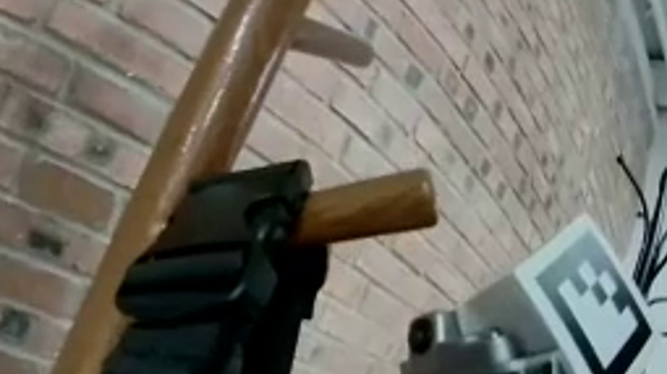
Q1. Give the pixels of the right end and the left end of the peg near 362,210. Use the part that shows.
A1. 436,194 and 292,226

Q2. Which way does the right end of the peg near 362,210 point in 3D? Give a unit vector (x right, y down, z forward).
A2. x=0.93, y=-0.25, z=-0.28

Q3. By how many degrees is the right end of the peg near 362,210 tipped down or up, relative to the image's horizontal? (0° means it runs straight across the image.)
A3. 12 deg up

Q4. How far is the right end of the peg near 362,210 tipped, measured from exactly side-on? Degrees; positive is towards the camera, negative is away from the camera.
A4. 14

